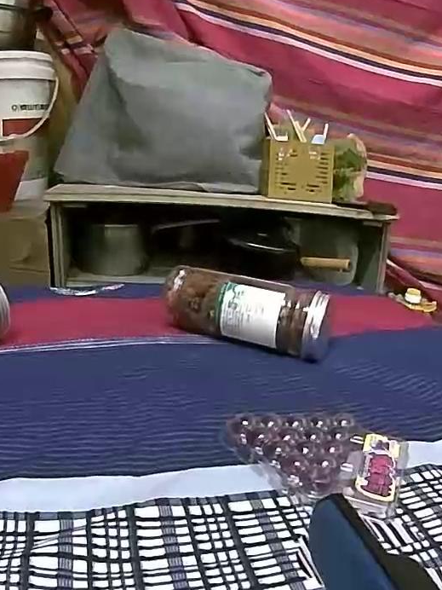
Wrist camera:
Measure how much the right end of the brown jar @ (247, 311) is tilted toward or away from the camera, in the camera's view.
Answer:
Toward by 21°
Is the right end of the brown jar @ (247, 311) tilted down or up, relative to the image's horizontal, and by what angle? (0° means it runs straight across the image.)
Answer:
Down by 14°
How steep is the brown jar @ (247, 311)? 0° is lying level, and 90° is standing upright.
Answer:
1°
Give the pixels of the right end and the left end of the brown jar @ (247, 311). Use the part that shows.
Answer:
(331, 334) and (162, 291)
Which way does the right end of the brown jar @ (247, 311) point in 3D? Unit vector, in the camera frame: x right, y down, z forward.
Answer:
[0.89, 0.21, -0.40]
